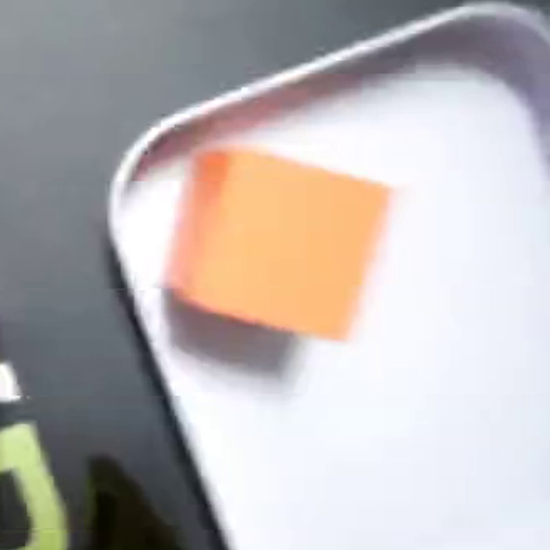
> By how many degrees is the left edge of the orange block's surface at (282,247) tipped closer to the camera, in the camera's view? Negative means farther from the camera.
24
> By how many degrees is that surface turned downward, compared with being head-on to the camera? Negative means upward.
5
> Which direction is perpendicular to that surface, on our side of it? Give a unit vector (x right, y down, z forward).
x=0.39, y=0.12, z=-0.91
